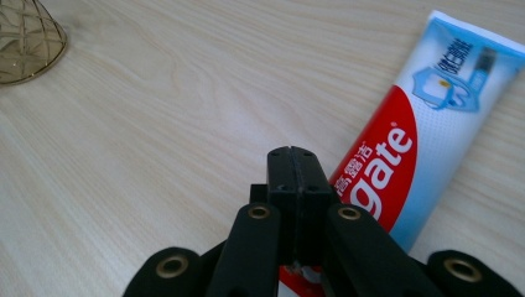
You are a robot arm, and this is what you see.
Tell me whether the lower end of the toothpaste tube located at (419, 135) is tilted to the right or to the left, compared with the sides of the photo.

to the left

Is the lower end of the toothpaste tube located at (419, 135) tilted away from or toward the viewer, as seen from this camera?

toward the viewer

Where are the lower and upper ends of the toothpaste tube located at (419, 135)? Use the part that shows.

(365, 225) and (488, 21)

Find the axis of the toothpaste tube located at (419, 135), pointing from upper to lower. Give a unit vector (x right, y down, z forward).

(-0.59, 0.77, -0.23)

